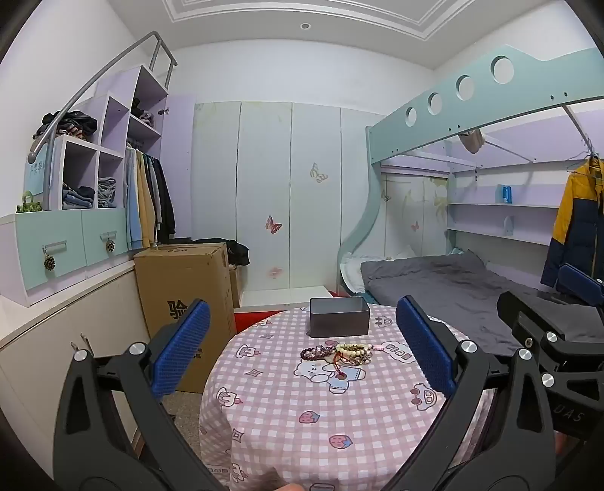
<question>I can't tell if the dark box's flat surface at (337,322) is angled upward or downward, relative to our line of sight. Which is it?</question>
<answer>Down</answer>
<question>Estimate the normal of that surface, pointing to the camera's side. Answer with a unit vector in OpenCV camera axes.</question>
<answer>(-0.03, 0.17, -0.98)</answer>
